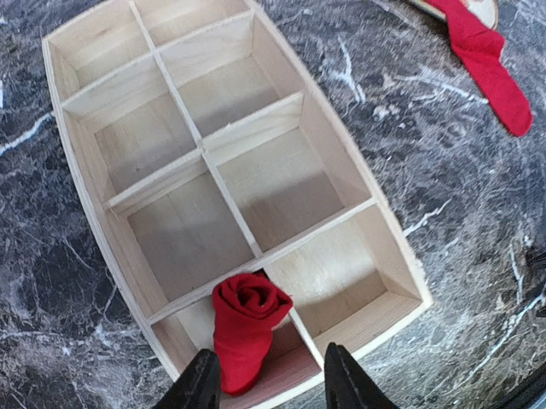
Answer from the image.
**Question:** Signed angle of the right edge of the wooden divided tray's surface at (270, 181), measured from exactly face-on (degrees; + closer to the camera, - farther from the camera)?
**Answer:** -6

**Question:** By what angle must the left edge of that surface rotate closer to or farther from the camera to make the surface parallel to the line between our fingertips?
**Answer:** turn it farther from the camera by 5 degrees

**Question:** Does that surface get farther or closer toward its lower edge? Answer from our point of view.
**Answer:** closer

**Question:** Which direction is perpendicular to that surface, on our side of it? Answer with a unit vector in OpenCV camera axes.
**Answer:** [0.10, -0.13, -0.99]

